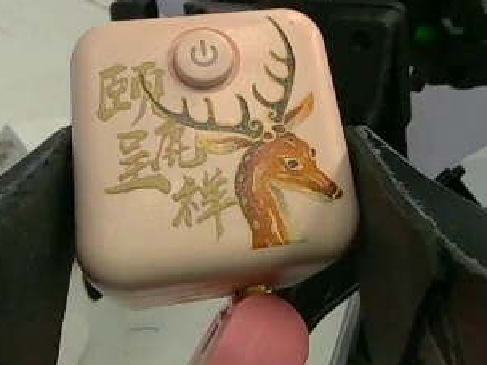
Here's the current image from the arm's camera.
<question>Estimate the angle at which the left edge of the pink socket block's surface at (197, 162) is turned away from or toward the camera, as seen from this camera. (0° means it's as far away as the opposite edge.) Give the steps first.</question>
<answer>Normal (right, down, forward): x=0.08, y=-0.22, z=-0.97
Result: toward the camera by 1 degree</answer>
